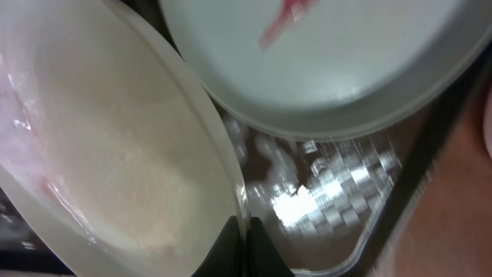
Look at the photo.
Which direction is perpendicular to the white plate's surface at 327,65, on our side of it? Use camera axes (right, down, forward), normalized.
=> (0.08, 0.38, -0.92)
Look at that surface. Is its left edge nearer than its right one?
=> Yes
